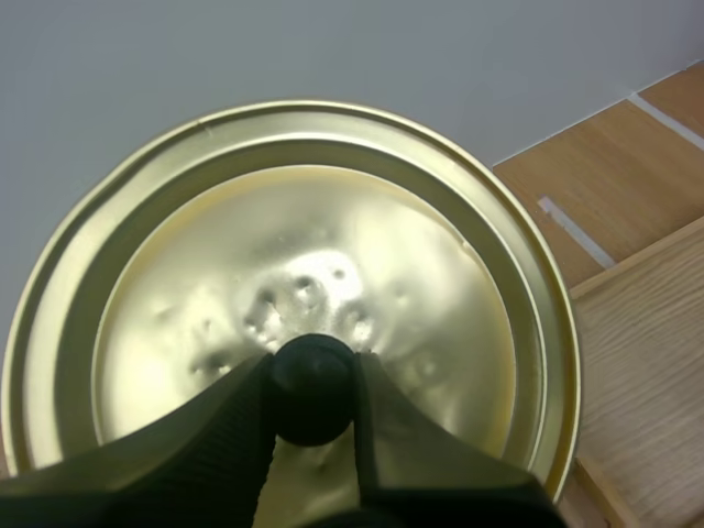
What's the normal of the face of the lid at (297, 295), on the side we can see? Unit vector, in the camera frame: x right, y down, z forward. x=0.02, y=-0.13, z=-0.99
